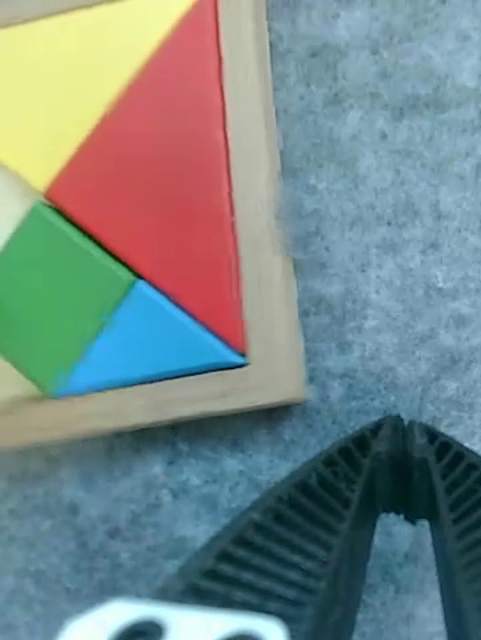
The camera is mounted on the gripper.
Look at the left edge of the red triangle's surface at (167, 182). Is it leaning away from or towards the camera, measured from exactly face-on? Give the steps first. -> Normal (right, down, forward): x=-0.42, y=-0.17, z=-0.89
Result: Away.
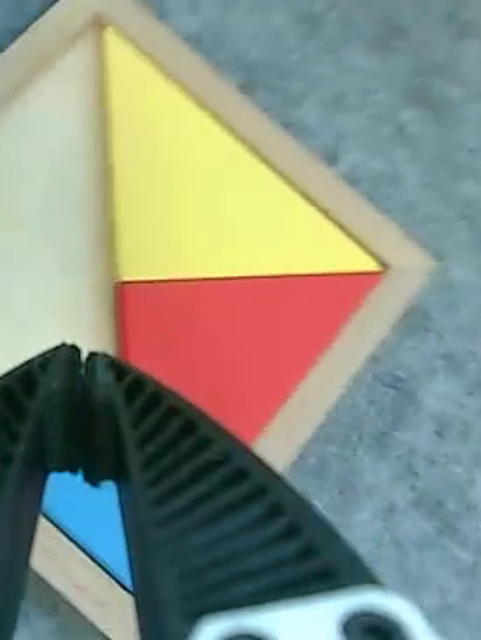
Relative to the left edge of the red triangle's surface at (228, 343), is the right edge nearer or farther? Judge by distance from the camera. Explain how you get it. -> Normal (right, down, forward): x=0.30, y=-0.13, z=-0.94
Result: Farther.
